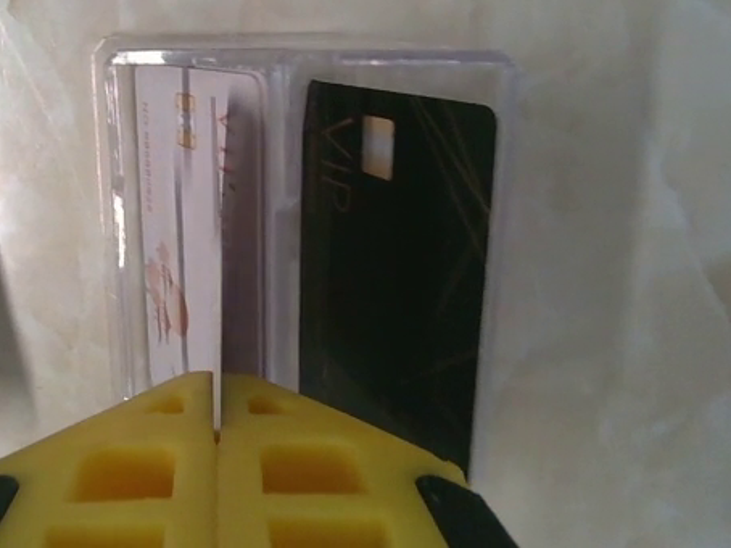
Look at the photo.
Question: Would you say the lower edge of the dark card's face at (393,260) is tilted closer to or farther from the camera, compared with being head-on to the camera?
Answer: Farther from the camera.

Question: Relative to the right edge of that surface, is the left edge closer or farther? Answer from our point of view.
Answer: Farther.

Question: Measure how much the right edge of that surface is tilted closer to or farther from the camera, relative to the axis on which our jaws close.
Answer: 65° closer to the camera.

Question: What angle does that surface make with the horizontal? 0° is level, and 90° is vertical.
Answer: 57°.

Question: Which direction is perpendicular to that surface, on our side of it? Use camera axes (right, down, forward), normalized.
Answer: [-0.79, 0.17, -0.60]

